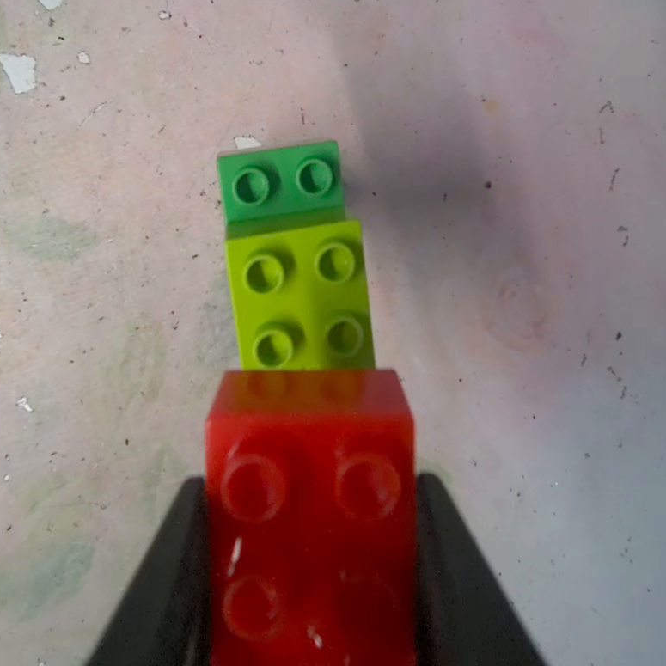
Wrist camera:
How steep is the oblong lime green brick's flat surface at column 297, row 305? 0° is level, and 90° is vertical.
8 degrees

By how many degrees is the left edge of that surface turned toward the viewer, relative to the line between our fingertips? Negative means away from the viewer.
2

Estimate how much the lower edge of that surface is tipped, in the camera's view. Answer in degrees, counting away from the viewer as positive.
13

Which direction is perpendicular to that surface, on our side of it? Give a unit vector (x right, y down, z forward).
(0.09, 0.26, -0.96)

